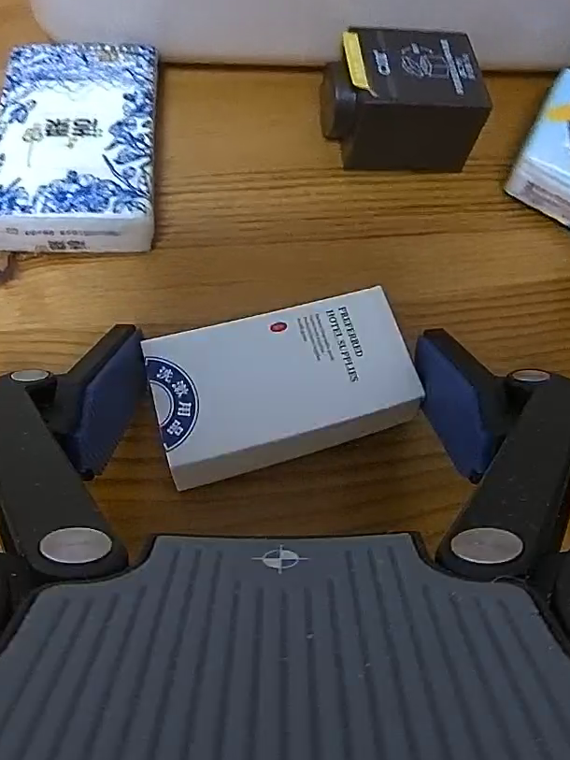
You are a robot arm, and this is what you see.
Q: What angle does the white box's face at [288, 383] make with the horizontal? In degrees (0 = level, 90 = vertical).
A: 6 degrees
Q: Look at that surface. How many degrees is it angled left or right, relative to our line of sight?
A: right by 1 degree
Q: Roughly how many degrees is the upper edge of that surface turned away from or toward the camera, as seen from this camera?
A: away by 18 degrees
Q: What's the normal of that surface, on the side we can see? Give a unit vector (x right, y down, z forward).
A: (0.02, -0.31, -0.95)
